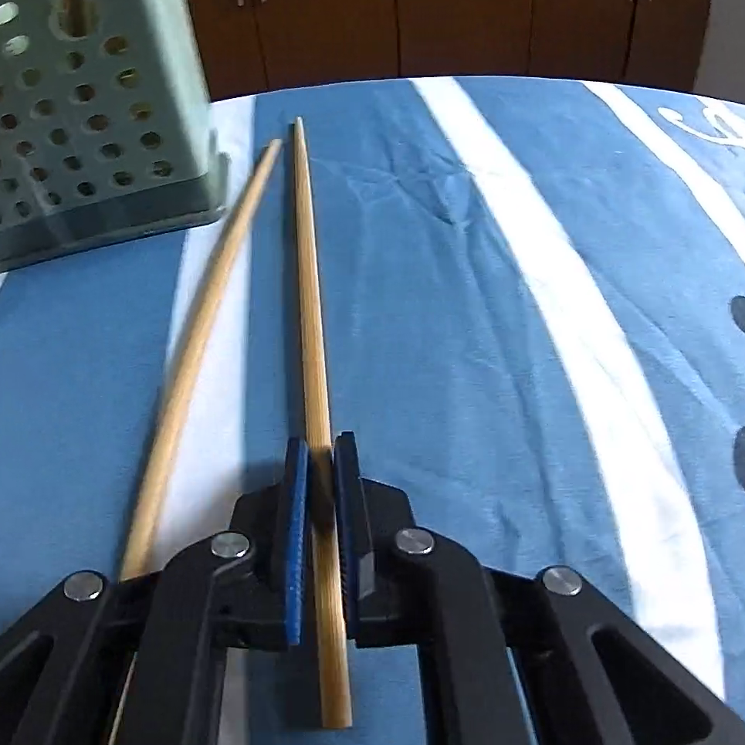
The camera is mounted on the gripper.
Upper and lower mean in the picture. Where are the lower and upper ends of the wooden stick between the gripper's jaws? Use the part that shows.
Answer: (338, 729) and (299, 117)
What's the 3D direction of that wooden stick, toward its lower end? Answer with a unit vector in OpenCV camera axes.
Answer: (0.12, 0.83, -0.54)
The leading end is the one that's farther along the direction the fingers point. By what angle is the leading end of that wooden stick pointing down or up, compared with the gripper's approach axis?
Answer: Up by 37°
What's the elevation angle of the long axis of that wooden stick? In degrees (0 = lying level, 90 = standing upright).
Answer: 0°
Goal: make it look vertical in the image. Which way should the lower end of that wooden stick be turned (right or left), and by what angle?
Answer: Turn it left by 4°
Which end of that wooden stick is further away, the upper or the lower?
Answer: The upper end
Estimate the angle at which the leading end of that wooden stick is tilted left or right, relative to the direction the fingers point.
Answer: Left by 4°
